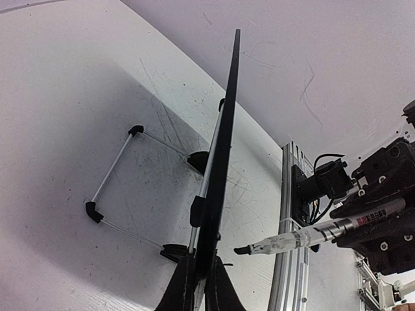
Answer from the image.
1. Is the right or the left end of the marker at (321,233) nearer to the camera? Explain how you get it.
Ends: right (405,201); left (234,253)
Axis, left to right (right, down, forward): x=0.99, y=-0.11, z=0.08
Result: left
